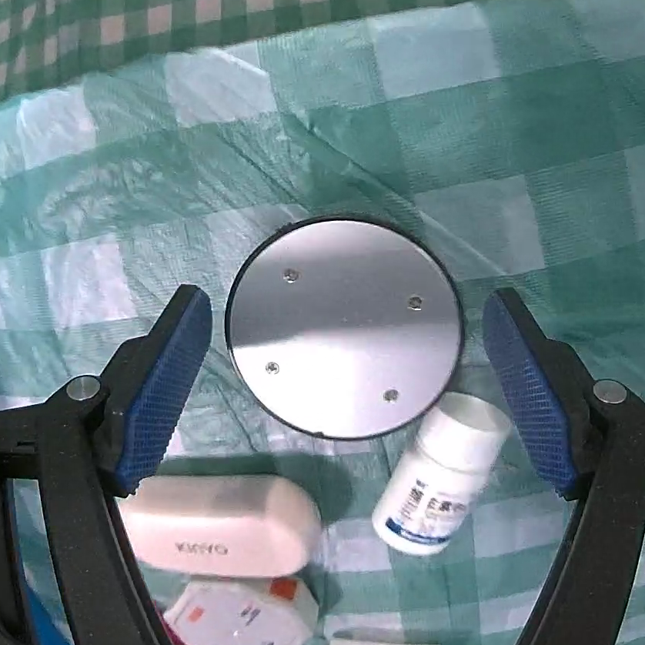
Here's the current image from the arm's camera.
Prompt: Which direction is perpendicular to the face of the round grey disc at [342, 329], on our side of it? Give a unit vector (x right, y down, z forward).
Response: x=-0.13, y=0.28, z=-0.95

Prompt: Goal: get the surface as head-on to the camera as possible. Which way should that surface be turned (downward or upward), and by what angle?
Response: Turn it 17° up

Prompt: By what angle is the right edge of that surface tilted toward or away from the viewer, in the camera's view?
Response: 5° toward

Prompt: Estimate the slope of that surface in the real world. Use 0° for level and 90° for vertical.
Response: 1°

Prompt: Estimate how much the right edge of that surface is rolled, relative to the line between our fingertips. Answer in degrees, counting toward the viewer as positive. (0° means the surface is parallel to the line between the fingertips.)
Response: 5

